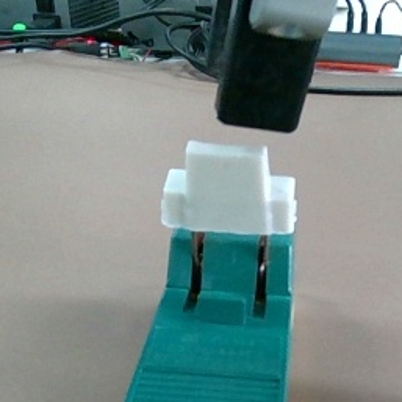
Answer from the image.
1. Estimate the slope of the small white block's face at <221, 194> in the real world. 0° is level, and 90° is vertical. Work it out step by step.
Normal (right, down, forward): x=-0.14, y=0.24, z=-0.96
Up: x=-0.02, y=-0.92, z=-0.40
Result: 81 degrees.
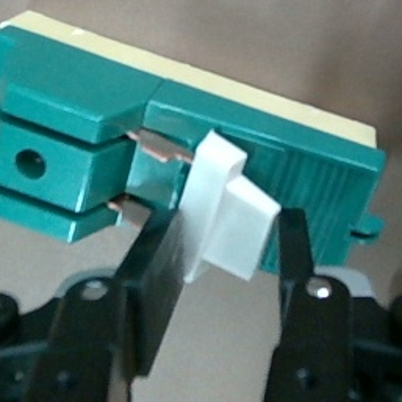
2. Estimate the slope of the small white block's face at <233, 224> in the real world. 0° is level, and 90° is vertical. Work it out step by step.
Normal (right, down, forward): x=-0.25, y=0.47, z=-0.84
Up: x=-0.22, y=0.51, z=-0.83
Result: 3 degrees.
